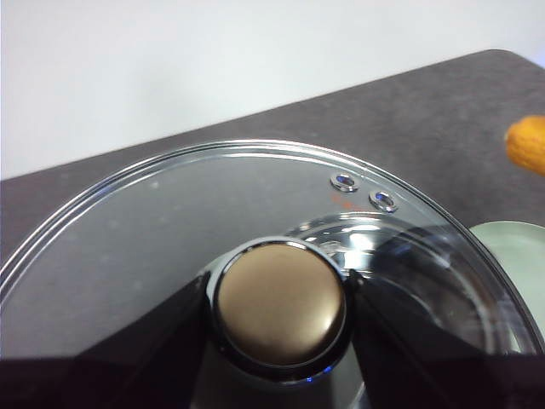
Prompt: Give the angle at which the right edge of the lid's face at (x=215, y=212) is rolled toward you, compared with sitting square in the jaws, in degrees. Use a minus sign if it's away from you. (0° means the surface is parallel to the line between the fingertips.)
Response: -5

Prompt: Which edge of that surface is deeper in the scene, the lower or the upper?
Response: the upper edge

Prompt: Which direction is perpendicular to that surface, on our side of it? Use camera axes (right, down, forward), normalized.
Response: (0.06, -0.56, -0.82)

